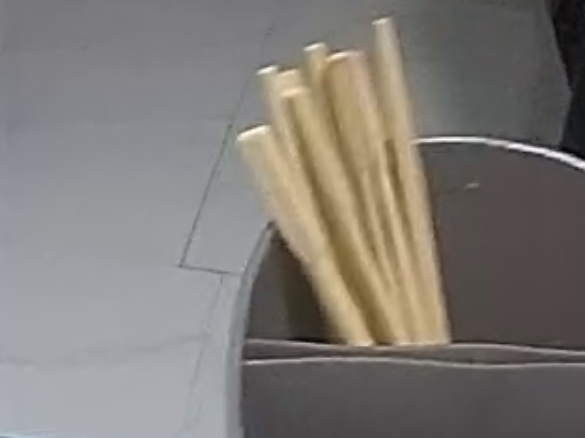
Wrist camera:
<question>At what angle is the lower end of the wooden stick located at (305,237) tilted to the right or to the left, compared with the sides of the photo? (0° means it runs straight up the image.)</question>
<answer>right by 27 deg</answer>
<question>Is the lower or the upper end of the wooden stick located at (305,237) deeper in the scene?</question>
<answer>lower</answer>
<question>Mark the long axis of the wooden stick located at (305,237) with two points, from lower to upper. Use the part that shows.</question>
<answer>(360,346) and (250,127)</answer>
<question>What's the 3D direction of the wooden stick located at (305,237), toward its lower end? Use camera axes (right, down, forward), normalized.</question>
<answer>(0.43, 0.84, 0.33)</answer>
